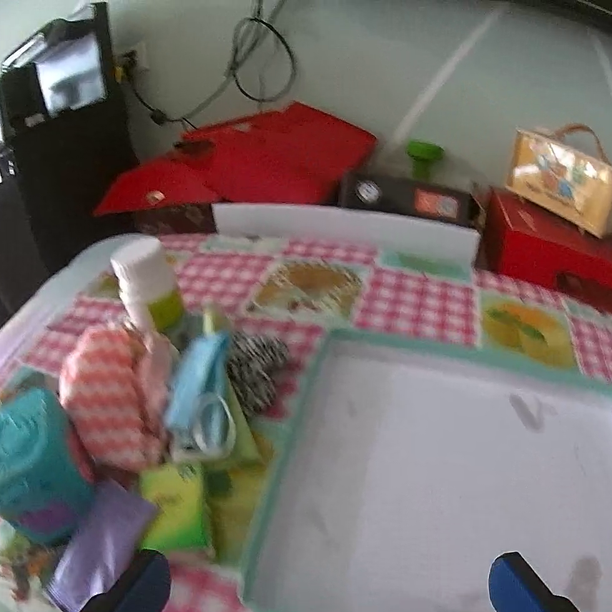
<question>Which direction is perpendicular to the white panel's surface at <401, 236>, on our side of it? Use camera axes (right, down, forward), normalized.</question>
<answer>[-0.31, 0.33, -0.89]</answer>
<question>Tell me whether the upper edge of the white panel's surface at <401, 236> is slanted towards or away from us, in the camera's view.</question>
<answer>Towards us</answer>
